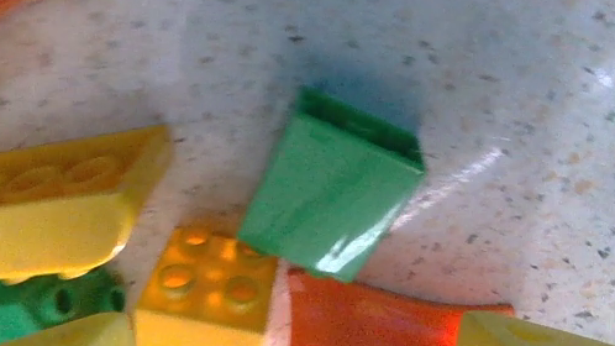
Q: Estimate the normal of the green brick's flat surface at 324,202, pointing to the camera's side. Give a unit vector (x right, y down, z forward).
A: [-0.08, 0.51, -0.86]
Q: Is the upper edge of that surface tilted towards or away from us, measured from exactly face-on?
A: Towards.
